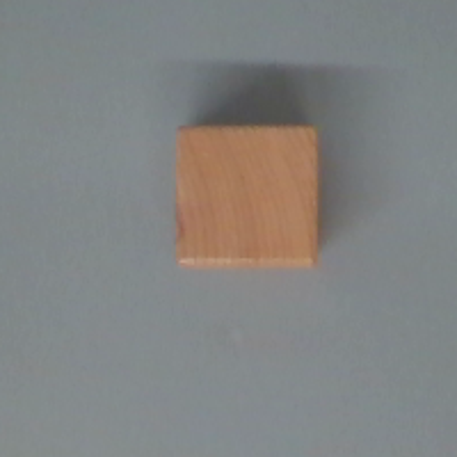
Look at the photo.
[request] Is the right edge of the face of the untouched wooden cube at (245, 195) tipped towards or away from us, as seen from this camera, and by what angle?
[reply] 1° towards
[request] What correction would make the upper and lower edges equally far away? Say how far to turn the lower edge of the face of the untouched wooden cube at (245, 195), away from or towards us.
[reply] 0°
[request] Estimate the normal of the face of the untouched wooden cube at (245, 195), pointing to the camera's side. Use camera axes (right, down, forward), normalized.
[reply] [-0.03, 0.03, -1.00]
